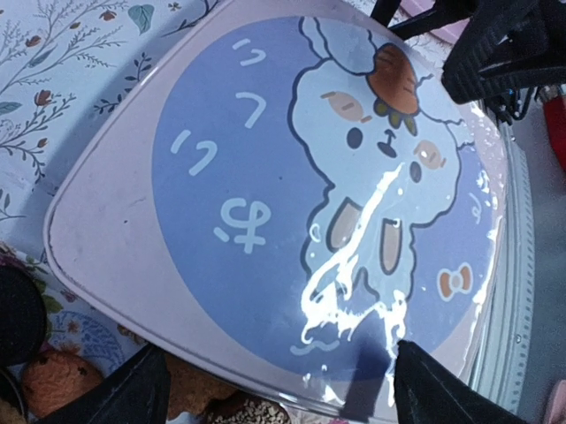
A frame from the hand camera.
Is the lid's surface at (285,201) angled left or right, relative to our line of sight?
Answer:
right
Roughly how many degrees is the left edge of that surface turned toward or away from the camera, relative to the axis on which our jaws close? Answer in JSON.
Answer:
{"direction": "toward", "degrees": 18}
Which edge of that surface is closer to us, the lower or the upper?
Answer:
lower
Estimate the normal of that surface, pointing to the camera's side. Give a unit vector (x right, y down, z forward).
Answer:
x=0.32, y=-0.22, z=-0.92
